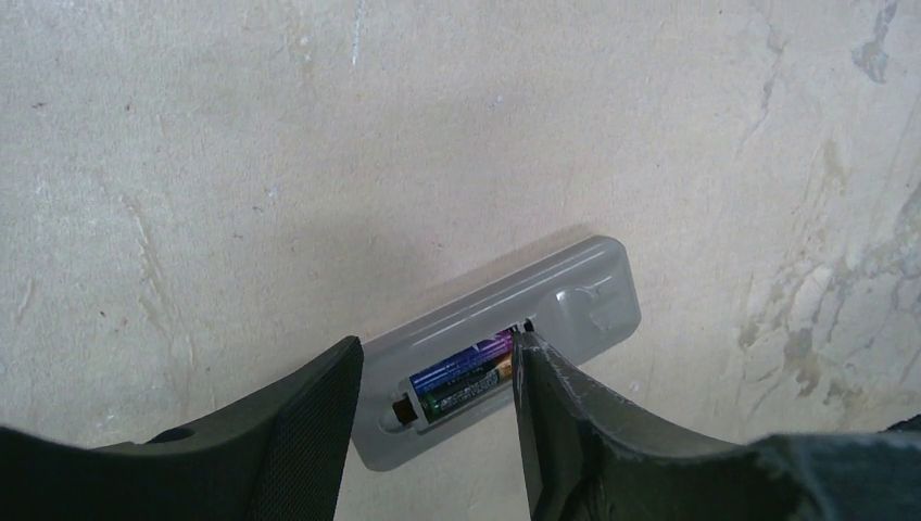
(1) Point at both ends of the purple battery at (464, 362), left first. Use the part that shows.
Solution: (412, 387) and (514, 337)
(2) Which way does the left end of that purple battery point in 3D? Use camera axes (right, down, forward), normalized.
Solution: (-0.89, 0.37, -0.28)
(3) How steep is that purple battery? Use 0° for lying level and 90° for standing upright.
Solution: 1 degree
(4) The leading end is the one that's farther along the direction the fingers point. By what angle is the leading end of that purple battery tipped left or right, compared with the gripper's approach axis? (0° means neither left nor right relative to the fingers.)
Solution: 62 degrees right
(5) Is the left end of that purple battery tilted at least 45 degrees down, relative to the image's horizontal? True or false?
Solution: false
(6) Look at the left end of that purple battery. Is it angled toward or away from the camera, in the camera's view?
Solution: toward
